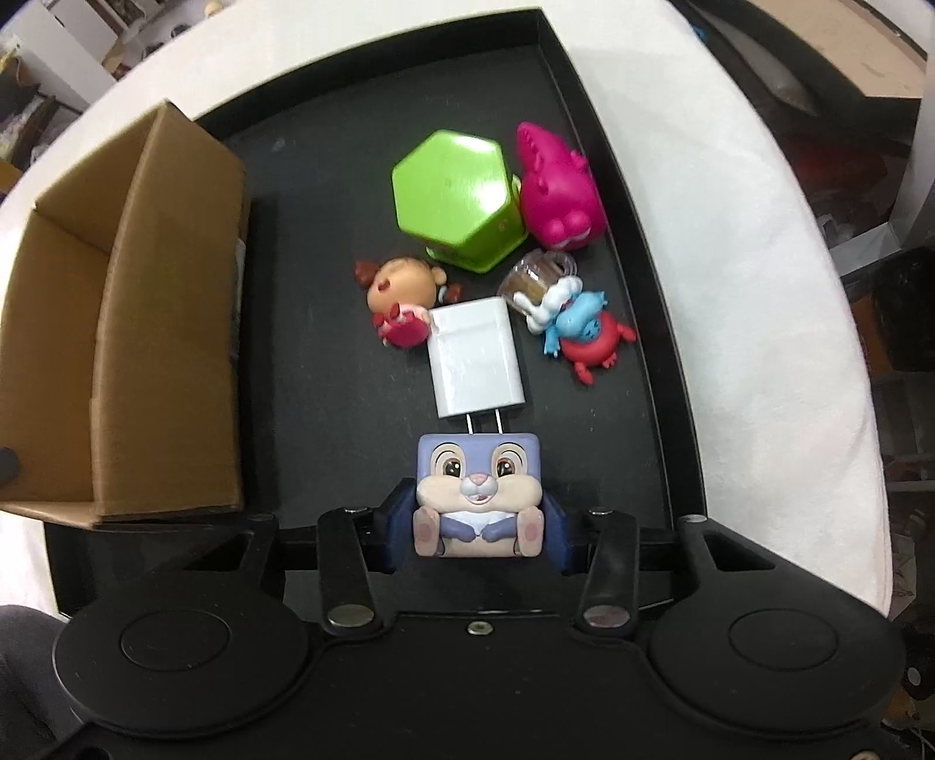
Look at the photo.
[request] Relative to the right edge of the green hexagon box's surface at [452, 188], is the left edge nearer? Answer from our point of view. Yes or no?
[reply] No.
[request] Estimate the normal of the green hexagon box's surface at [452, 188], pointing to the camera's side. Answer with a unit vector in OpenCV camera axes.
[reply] x=-0.23, y=0.05, z=-0.97
